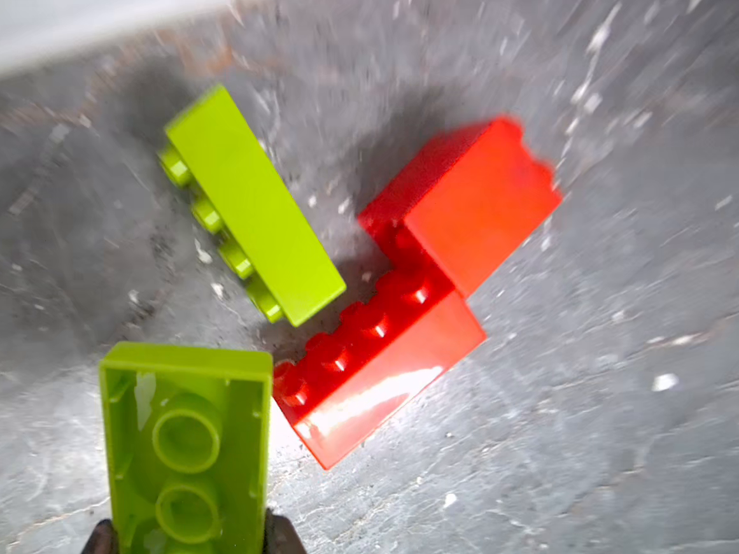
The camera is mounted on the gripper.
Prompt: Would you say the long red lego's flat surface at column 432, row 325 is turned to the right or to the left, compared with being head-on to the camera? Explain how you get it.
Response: Normal (right, down, forward): (0.45, 0.12, -0.89)
Result: To the right.

